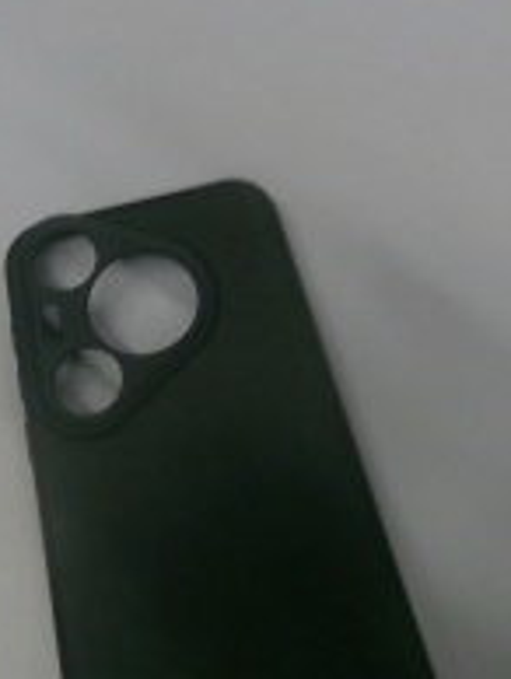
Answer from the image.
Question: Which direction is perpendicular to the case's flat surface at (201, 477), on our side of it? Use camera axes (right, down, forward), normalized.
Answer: [0.02, -0.34, -0.94]

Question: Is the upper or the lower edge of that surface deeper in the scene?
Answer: The upper edge.

